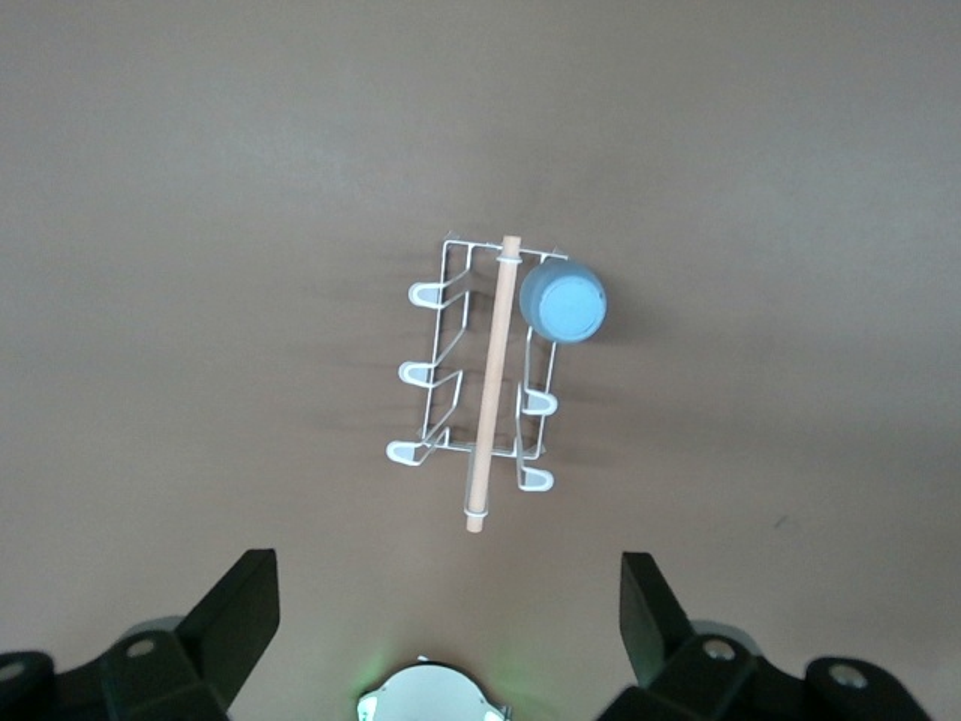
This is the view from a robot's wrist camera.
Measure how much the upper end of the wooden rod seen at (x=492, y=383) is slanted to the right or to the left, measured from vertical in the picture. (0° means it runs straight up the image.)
8° right.
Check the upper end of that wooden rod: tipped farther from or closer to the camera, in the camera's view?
Closer.
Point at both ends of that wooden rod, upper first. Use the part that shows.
(x=512, y=236) and (x=472, y=532)
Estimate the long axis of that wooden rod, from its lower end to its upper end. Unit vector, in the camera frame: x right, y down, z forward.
(0.12, -0.97, -0.22)
